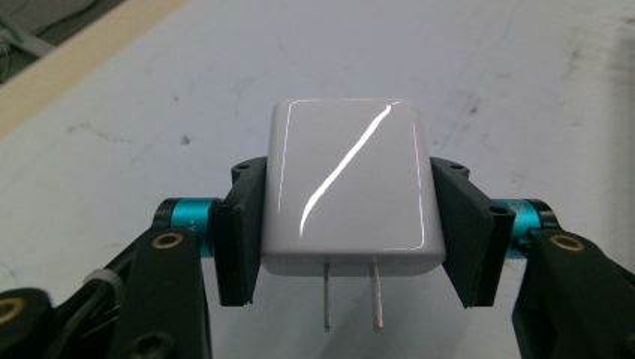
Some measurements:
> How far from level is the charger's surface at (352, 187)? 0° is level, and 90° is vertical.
3 degrees.
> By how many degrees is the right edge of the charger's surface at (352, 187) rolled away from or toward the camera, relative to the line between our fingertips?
1 degree toward.
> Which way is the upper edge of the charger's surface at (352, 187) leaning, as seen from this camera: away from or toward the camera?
Away.
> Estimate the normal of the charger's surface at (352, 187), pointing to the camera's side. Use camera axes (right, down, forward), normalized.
(-0.02, -0.48, -0.88)
